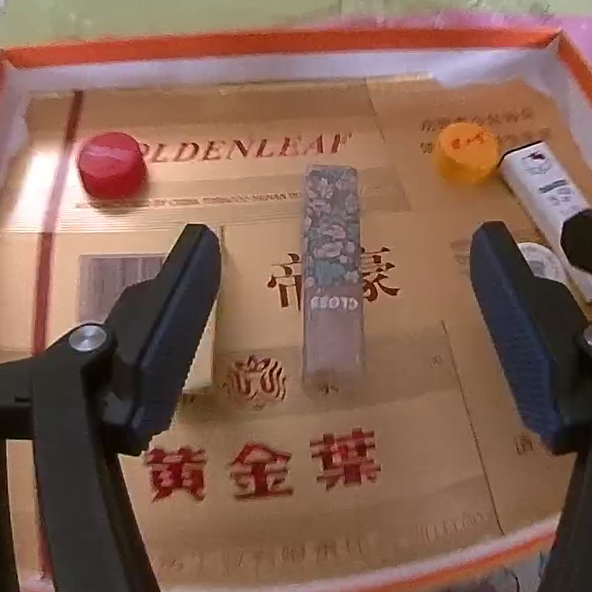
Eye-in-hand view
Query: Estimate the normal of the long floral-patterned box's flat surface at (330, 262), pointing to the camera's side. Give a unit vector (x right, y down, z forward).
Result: x=0.04, y=-0.35, z=-0.94
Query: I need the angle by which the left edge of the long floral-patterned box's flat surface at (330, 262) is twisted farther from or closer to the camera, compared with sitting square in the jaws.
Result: 6 deg closer to the camera
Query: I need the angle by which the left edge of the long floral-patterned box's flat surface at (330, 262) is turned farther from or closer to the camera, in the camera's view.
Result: 6 deg closer to the camera
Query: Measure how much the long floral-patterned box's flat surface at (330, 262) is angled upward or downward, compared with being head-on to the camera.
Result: 24 deg upward
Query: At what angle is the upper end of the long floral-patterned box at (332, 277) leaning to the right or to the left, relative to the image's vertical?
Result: 0 deg
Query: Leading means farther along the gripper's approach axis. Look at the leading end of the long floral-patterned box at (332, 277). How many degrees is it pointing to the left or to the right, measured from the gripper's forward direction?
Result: 1 deg to the left
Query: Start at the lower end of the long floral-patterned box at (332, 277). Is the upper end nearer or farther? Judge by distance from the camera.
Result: Farther
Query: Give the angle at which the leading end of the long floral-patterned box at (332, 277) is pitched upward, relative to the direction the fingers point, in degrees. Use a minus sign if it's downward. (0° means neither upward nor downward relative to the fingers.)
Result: 33
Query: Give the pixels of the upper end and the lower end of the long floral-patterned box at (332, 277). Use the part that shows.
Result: (331, 166) and (333, 387)
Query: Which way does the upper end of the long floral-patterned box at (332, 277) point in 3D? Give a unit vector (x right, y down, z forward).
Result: x=0.03, y=-0.94, z=0.34
